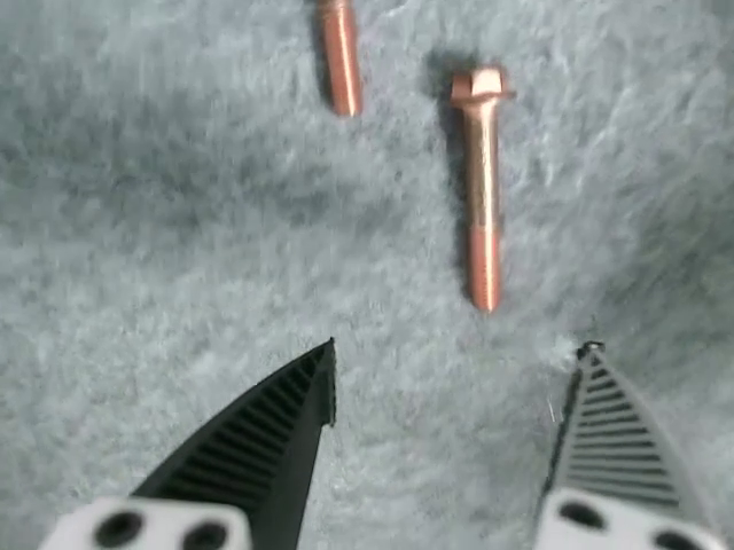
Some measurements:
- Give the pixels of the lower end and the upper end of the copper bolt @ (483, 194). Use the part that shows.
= (487, 311) and (479, 68)
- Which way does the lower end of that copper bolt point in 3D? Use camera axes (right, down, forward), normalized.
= x=0.13, y=0.90, z=0.42
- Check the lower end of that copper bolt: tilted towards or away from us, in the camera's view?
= Away.
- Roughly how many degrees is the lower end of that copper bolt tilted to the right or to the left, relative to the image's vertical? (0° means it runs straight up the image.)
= Right by 2 degrees.
